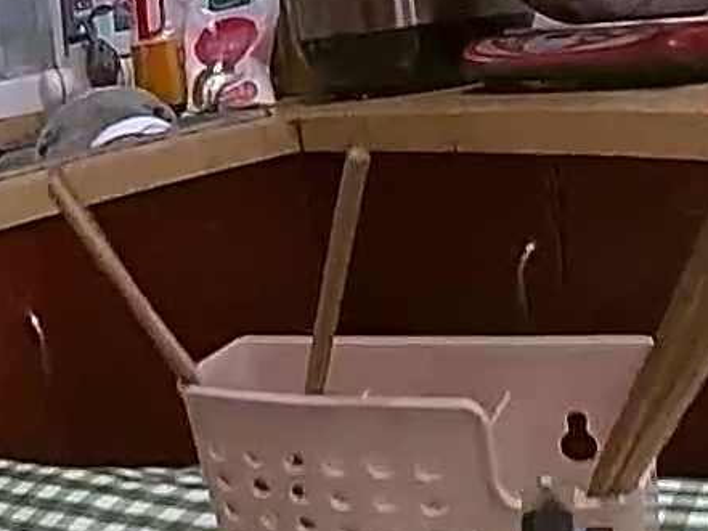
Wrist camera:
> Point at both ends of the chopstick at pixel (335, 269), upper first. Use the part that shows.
(360, 144) and (314, 394)
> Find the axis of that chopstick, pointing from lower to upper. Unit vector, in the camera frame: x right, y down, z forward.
(0.16, -0.82, -0.55)
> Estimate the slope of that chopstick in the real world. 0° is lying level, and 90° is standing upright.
63 deg.
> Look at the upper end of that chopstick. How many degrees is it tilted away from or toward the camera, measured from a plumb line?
Toward the camera by 22 deg.
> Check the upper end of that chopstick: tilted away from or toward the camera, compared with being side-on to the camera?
Toward the camera.
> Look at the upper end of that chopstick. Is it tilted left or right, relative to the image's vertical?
Right.
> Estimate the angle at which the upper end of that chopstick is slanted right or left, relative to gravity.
Right by 17 deg.
